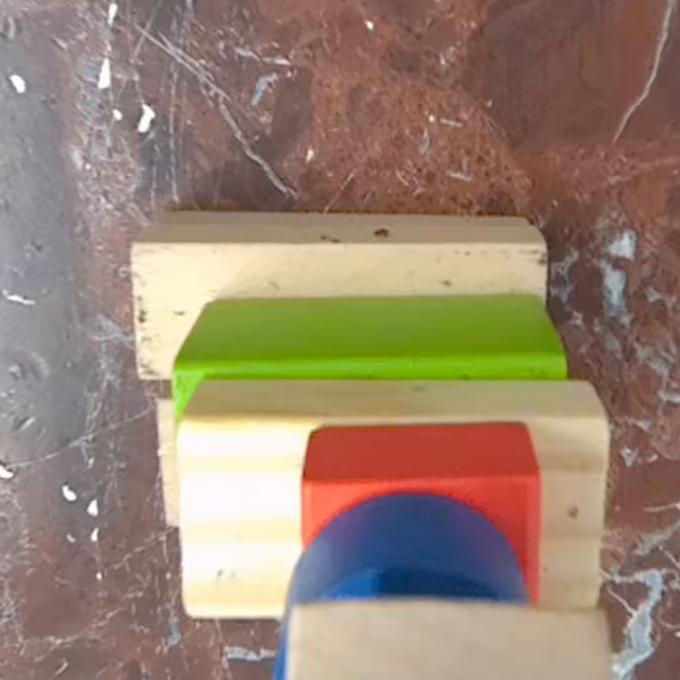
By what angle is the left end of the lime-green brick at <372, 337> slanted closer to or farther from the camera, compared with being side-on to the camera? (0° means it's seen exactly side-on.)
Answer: 0°
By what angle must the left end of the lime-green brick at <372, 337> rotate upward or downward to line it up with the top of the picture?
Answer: turn it 2° upward
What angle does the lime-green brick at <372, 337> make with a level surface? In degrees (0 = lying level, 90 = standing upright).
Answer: 2°
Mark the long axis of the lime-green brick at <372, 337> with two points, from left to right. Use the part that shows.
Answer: <175, 343> and <565, 332>
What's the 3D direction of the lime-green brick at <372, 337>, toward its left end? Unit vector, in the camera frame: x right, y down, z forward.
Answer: x=-1.00, y=0.02, z=0.03
